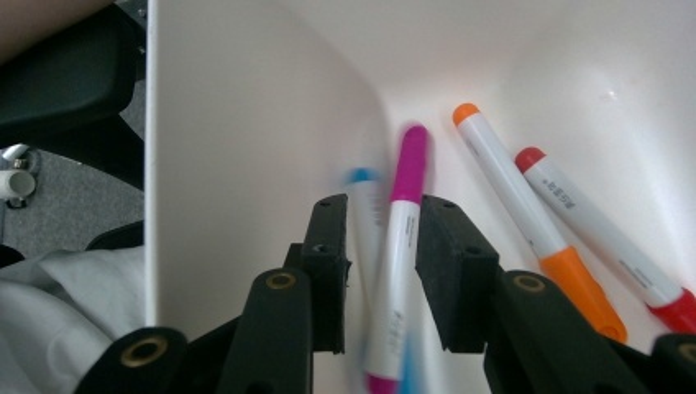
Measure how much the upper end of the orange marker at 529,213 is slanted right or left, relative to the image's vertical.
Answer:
34 degrees left
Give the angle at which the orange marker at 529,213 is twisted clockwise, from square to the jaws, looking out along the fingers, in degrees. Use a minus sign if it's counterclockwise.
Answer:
-32
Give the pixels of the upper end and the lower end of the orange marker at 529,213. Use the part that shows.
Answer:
457,107 and 617,343
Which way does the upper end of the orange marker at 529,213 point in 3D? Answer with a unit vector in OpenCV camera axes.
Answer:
[-0.44, -0.85, 0.29]
